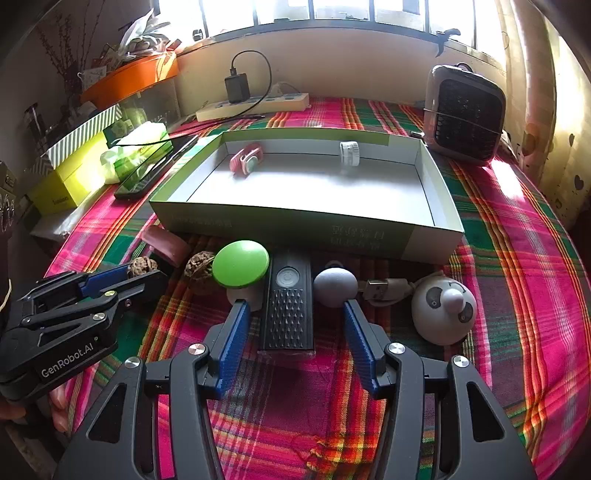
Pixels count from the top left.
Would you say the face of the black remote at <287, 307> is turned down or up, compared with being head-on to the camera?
up

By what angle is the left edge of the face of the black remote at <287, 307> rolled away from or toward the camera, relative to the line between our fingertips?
2 deg away

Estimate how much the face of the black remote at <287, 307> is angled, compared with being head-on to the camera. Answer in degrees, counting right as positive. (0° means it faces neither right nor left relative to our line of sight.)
-4

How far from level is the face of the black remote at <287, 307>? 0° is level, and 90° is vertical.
3 deg

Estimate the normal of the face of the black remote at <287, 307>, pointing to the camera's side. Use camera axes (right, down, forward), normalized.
(-0.03, -0.67, -0.74)

